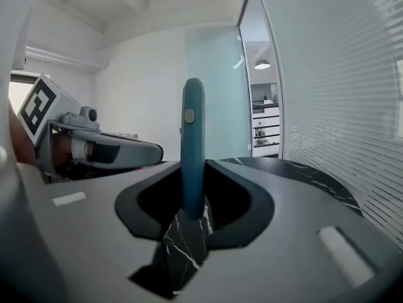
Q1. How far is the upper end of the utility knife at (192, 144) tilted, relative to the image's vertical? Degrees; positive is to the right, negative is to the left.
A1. 0

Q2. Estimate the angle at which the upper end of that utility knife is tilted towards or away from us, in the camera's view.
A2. Towards us by 8°

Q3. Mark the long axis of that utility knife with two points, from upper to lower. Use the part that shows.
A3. (193, 77) and (192, 219)

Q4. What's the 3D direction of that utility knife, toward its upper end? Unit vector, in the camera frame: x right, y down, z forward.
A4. x=0.00, y=-0.99, z=-0.15

